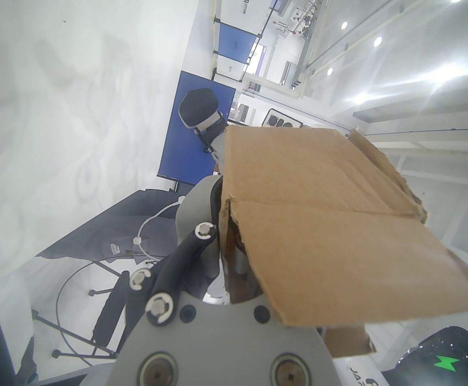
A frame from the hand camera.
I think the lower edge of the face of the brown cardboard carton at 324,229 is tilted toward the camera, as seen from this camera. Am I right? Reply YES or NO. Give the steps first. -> Normal (right, down, forward): (0.08, -0.66, -0.75)
Result: YES
